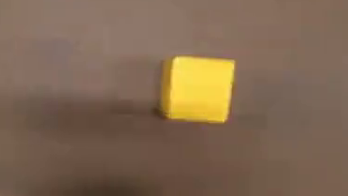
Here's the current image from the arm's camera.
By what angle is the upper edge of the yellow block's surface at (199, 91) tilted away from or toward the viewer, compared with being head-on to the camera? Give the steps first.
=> Normal (right, down, forward): x=0.16, y=0.05, z=-0.99
Result: 2° toward.
